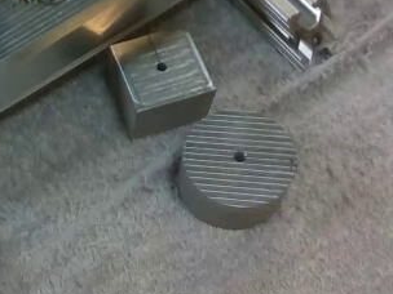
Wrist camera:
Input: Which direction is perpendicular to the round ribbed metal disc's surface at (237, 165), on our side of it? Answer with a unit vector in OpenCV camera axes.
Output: (0.10, -0.43, -0.90)
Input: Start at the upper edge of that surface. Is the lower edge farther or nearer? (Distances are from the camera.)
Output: Nearer.
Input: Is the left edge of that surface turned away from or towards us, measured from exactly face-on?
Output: Towards.
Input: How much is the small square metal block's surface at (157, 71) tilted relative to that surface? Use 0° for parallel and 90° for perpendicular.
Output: 1 degree.
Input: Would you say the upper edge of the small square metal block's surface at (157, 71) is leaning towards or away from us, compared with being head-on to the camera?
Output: Away.
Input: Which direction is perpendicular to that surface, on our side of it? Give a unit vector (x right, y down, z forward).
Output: (0.09, -0.44, -0.89)
